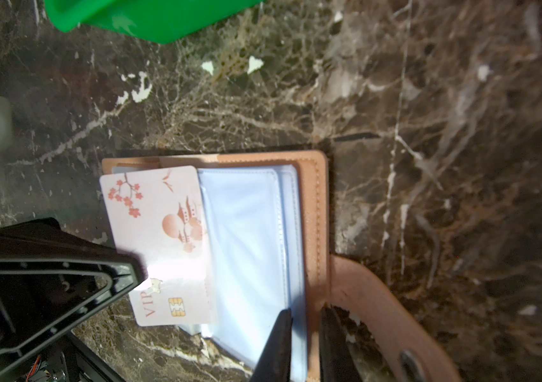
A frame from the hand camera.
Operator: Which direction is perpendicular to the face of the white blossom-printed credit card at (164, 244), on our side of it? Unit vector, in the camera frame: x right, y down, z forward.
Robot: [-0.26, 0.23, -0.94]
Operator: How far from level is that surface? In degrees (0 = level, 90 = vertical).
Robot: 19 degrees.
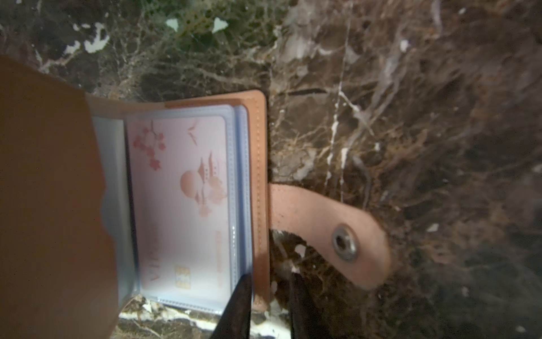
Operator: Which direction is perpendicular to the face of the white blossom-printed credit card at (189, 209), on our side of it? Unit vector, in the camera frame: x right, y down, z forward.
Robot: [-0.21, 0.10, -0.97]
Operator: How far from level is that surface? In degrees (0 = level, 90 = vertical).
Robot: 4 degrees.
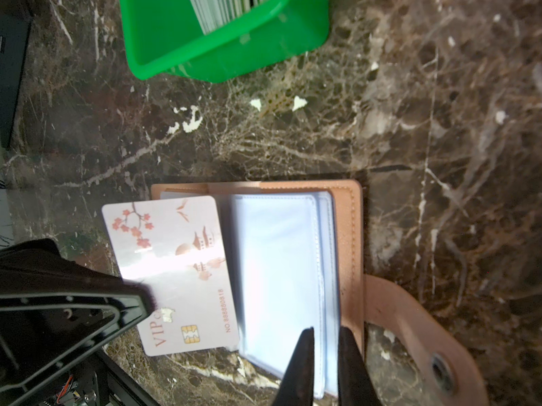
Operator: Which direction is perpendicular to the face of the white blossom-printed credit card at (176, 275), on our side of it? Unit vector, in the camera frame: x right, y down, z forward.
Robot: [-0.12, 0.24, -0.96]
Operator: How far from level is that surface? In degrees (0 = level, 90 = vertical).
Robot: 34 degrees.
